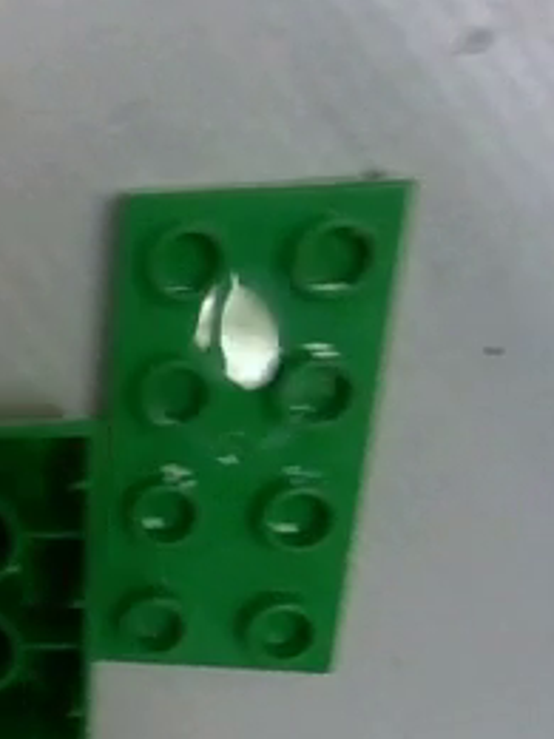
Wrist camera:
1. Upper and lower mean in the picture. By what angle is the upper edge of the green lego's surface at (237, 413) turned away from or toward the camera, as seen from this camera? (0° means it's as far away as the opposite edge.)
13 degrees toward the camera
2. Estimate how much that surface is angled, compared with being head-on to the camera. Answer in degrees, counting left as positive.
-8
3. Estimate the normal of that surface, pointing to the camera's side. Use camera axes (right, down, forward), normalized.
(0.17, 0.19, -0.97)
